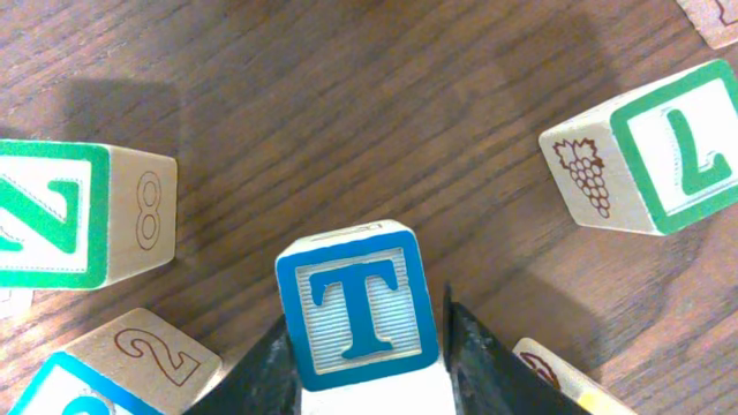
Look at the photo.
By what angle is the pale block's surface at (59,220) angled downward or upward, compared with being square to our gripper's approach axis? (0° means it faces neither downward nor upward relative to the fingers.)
23 degrees up

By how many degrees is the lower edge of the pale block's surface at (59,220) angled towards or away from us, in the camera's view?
4 degrees away

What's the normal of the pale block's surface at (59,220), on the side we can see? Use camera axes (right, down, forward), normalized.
[0.07, 0.03, -1.00]

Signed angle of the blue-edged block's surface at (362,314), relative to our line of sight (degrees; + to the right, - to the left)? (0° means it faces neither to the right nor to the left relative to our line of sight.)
2

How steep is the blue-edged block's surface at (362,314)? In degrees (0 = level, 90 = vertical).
0 degrees

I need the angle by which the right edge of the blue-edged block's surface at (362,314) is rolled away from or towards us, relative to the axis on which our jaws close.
3 degrees away

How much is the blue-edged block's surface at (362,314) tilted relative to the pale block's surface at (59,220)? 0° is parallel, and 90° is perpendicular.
1 degree

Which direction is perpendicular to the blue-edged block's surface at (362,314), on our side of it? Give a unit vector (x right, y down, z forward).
[0.05, 0.04, -1.00]

